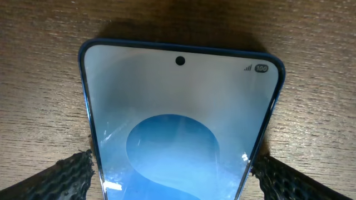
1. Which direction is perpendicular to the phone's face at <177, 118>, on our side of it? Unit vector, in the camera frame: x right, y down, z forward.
[-0.04, 0.45, -0.89]
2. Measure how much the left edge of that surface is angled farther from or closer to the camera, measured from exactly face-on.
3 deg farther from the camera
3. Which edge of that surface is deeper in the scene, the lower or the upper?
the lower edge
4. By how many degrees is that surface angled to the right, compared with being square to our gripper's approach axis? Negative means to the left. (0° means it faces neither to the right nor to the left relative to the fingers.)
-2
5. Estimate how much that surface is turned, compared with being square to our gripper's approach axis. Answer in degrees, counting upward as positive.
-1
